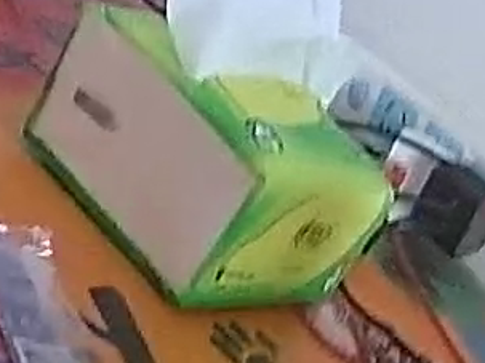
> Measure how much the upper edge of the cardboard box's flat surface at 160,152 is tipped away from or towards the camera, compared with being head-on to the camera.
away by 4°
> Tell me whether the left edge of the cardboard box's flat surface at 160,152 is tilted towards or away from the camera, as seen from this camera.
away
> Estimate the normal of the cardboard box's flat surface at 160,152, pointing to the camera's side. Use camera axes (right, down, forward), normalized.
(-0.47, -0.04, -0.88)
